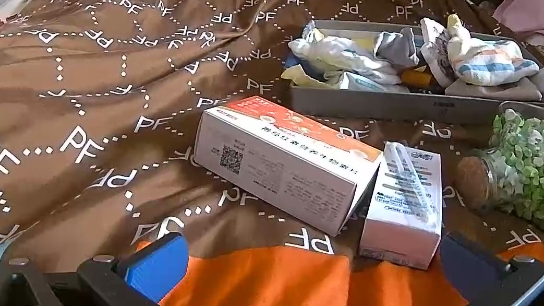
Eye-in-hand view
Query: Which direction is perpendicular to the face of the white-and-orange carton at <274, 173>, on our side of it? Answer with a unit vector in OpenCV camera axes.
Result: (-0.48, 0.25, -0.84)
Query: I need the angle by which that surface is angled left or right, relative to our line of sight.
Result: Left by 30°.
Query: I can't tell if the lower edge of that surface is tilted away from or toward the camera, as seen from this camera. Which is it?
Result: Away.
